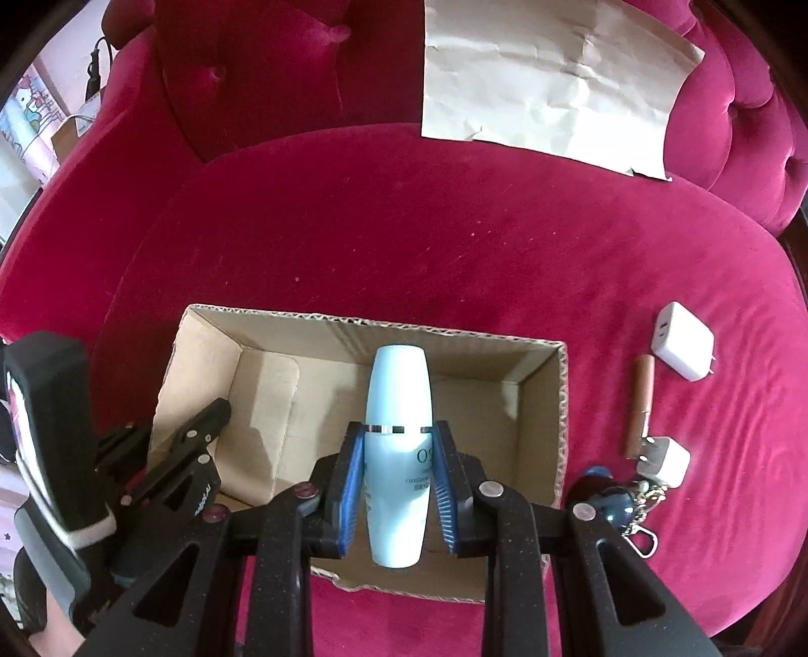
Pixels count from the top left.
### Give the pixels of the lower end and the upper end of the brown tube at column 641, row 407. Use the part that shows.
column 630, row 459 and column 646, row 354

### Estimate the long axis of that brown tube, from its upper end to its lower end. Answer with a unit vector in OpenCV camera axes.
(-0.26, 0.94, -0.23)

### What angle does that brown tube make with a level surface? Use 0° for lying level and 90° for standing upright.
6°

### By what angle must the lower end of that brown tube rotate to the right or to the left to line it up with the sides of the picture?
Turn it 9° right

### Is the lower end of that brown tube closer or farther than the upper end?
Closer

